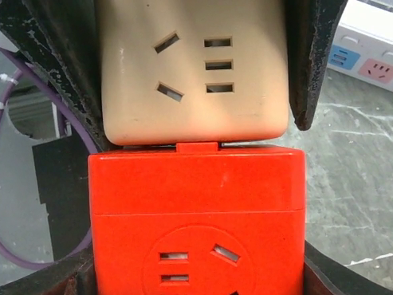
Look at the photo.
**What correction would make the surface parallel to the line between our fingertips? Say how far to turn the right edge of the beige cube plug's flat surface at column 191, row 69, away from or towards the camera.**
turn it towards the camera by 1 degree

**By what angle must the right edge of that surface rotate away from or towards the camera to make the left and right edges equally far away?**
turn it away from the camera by 4 degrees

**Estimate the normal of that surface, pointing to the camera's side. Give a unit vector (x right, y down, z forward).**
x=-0.06, y=0.00, z=-1.00

